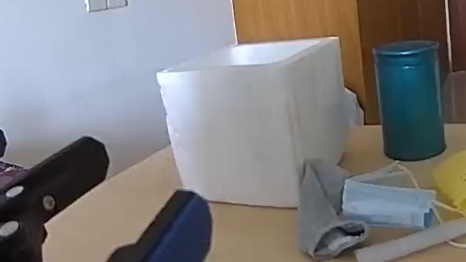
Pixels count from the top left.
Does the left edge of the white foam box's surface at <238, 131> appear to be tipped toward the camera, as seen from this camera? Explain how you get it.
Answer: Normal (right, down, forward): [-0.51, 0.33, -0.80]
Result: No
